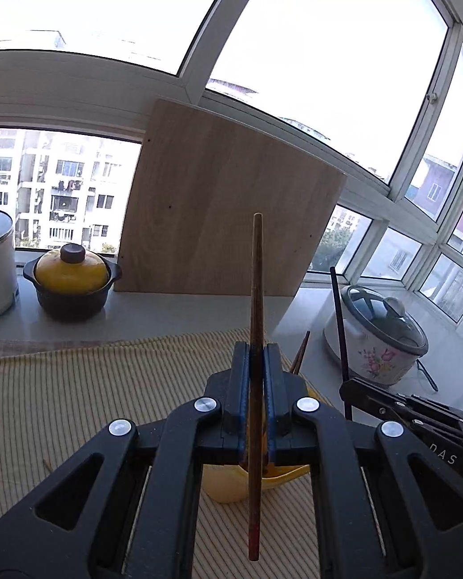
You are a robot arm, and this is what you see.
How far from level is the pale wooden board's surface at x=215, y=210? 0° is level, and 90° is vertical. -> 86 degrees
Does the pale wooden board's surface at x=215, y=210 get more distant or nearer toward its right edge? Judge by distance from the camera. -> more distant
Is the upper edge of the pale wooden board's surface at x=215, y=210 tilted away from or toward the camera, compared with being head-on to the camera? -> toward the camera
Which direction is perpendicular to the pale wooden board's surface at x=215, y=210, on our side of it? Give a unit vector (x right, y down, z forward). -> [0.44, 0.53, -0.72]
